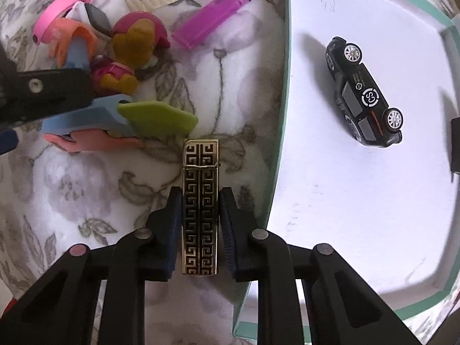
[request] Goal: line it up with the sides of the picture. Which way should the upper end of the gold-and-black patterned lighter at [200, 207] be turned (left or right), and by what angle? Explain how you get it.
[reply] Ends: upper [200, 139]; lower [200, 275]
Result: 0°
